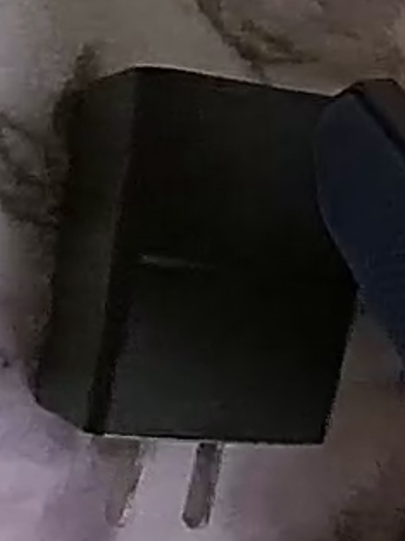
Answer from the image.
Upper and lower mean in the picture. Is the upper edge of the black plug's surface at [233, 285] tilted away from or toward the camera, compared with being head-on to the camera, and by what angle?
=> 7 deg toward the camera
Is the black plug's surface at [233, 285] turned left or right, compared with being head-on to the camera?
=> Right
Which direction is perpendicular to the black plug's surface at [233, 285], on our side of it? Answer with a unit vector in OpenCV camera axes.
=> [0.40, 0.10, -0.91]
